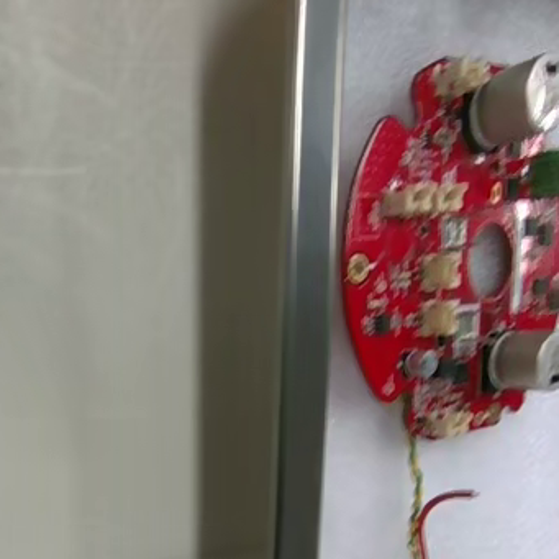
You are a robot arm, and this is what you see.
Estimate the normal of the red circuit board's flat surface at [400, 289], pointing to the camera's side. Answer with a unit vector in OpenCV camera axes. x=0.52, y=-0.07, z=-0.85
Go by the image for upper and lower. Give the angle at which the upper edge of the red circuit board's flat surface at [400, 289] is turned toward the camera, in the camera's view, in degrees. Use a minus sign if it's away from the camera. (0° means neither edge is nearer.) -3
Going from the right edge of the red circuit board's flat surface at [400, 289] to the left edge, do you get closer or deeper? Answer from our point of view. closer
